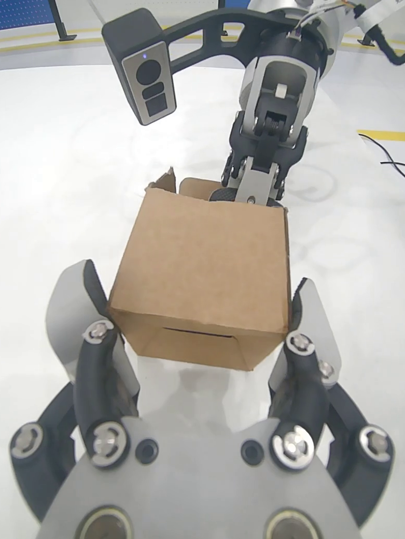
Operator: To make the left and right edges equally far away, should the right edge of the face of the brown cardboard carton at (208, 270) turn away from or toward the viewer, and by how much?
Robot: turn it toward the viewer by 5 degrees
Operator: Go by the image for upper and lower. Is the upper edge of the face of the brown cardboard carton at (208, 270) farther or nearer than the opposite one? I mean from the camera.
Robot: farther
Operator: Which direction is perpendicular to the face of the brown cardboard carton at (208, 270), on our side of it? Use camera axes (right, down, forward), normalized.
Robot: x=0.06, y=-0.49, z=-0.87
